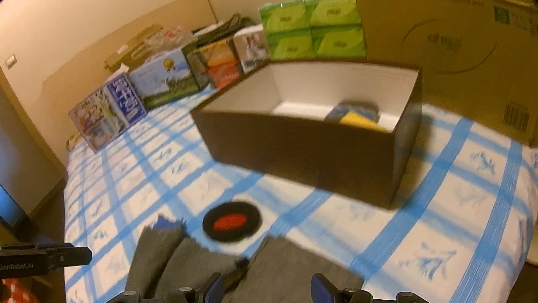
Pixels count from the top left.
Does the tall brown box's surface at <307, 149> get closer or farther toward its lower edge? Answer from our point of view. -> Farther.
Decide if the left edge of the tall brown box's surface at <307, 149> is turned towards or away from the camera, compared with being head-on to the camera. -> Away from the camera.
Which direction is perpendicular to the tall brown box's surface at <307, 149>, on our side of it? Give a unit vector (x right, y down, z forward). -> (-0.57, 0.59, -0.57)
